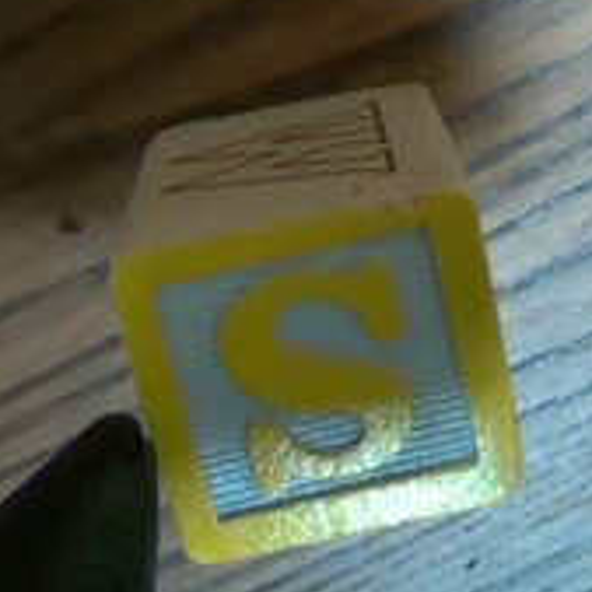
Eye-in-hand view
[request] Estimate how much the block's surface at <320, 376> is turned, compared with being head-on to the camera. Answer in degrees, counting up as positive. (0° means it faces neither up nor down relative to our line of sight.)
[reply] -28
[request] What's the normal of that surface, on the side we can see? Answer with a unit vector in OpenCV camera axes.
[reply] x=0.00, y=0.41, z=-0.91
